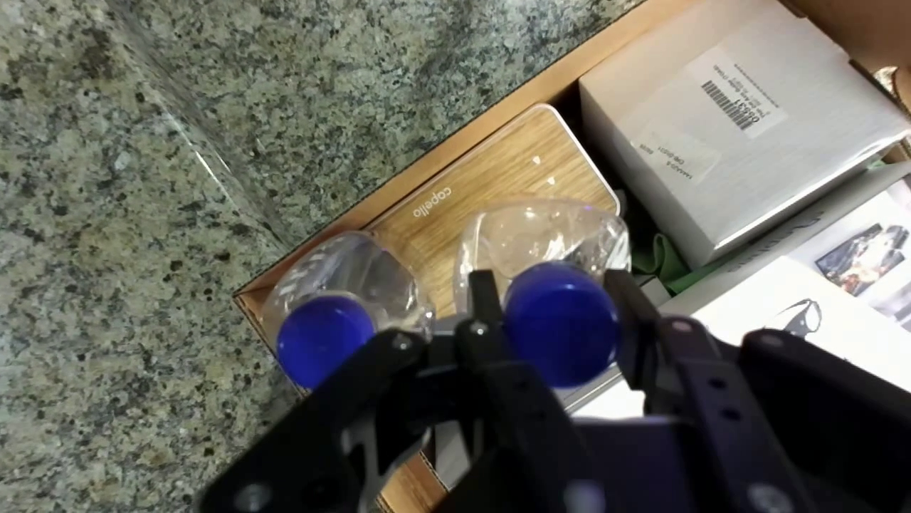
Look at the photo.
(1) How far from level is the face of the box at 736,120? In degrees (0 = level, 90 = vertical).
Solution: 24°
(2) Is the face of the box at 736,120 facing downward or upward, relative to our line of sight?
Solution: upward
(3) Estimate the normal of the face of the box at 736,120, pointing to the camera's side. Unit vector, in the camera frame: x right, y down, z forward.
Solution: [-0.27, -0.24, -0.93]
